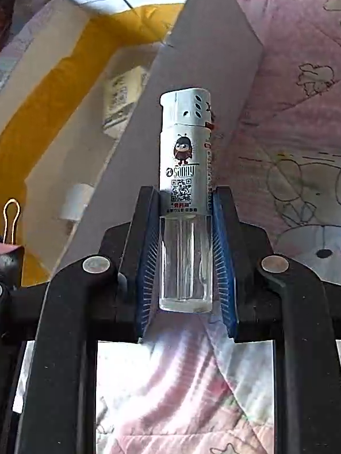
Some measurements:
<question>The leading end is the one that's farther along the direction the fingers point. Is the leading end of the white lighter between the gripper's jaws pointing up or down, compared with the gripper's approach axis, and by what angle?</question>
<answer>Up by 58°</answer>
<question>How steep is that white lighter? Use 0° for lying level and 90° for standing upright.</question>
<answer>17°</answer>
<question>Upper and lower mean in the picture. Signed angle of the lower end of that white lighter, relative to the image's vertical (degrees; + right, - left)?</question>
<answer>0</answer>
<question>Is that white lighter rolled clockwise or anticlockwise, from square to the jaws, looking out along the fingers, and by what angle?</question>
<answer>0°</answer>
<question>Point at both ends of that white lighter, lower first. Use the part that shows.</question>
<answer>column 186, row 312 and column 185, row 88</answer>
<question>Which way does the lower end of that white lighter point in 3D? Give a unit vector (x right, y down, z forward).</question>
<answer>x=0.00, y=1.00, z=0.05</answer>
